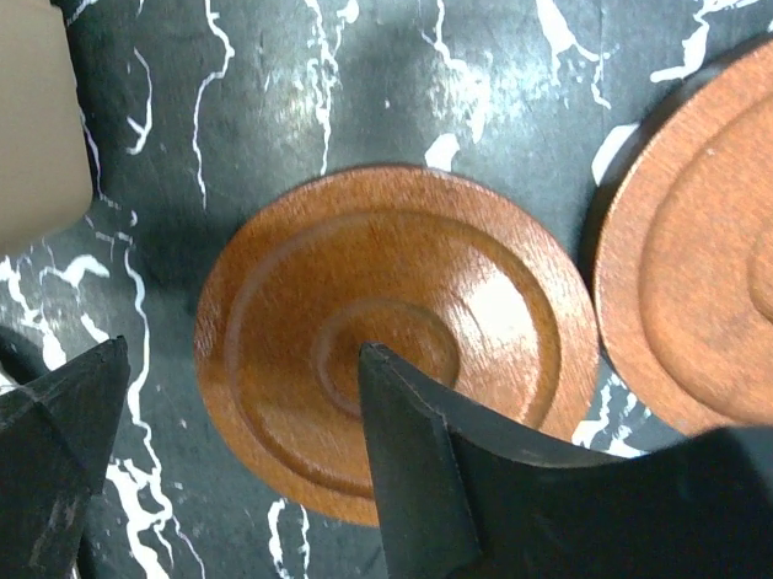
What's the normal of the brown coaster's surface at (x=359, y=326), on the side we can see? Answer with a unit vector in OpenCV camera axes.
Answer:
(0.01, 0.30, -0.95)
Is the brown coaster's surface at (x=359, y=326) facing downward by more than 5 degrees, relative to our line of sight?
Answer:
yes
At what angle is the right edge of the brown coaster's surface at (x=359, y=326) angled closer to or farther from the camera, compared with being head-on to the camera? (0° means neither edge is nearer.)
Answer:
3 degrees closer
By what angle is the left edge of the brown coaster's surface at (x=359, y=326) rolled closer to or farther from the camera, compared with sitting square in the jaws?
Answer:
13 degrees farther
